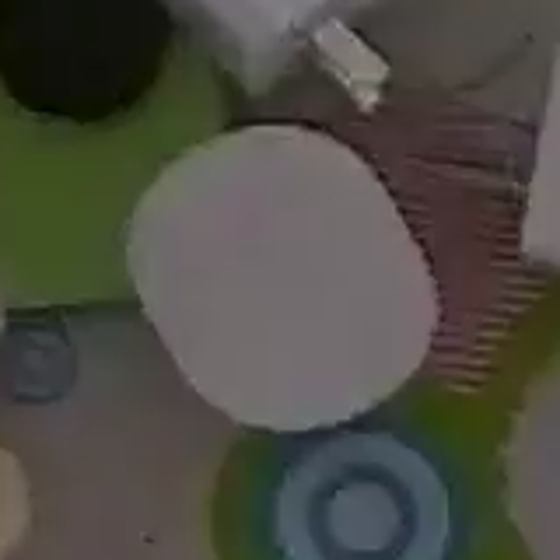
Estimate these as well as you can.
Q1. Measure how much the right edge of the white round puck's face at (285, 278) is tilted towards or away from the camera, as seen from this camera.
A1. Away by 2 degrees.

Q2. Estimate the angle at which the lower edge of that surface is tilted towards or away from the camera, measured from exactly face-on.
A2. Away by 2 degrees.

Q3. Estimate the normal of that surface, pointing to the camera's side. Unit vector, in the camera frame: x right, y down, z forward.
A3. (0.03, 0.04, -1.00)

